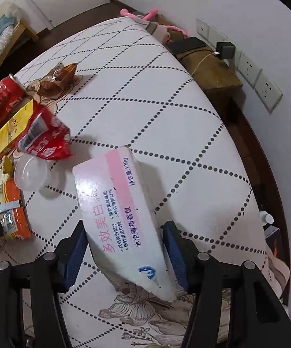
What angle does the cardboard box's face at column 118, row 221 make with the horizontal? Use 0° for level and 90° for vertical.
1 degree

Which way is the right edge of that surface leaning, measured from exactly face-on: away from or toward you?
toward me

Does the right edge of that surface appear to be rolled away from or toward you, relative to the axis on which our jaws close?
toward me

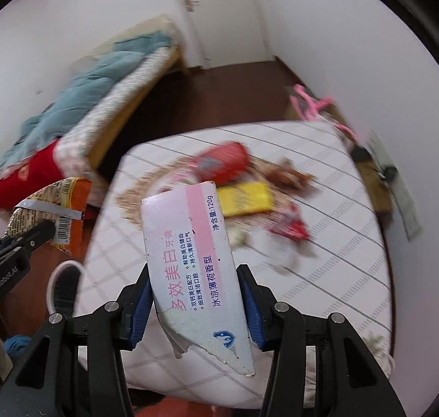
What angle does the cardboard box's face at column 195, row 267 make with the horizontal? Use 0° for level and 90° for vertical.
15 degrees

